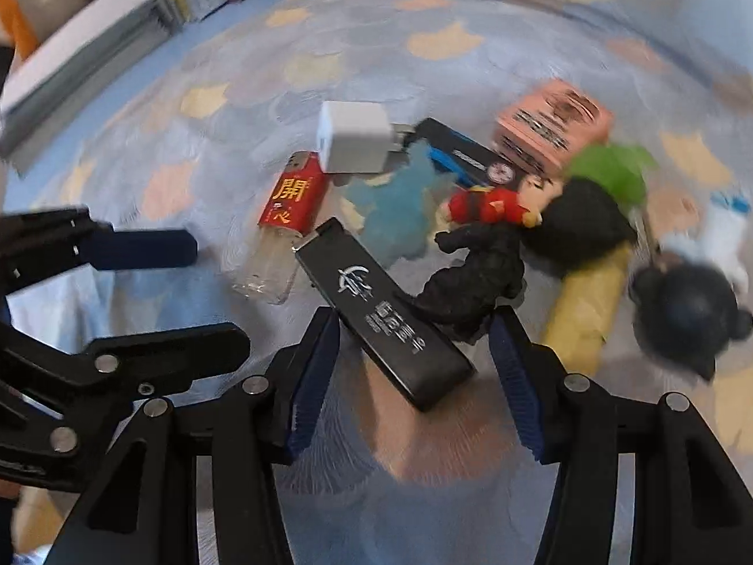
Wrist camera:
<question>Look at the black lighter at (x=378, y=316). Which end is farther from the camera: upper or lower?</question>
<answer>the upper end</answer>
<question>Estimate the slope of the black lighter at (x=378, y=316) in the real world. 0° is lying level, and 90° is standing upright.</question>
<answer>0 degrees</answer>
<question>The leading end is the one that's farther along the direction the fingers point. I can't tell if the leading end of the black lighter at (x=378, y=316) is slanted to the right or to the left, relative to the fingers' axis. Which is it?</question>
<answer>to the left</answer>
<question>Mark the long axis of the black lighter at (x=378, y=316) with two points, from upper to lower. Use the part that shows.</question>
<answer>(x=310, y=234) and (x=451, y=395)</answer>
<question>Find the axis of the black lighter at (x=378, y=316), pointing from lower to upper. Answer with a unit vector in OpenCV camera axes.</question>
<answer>(-0.60, -0.67, 0.43)</answer>
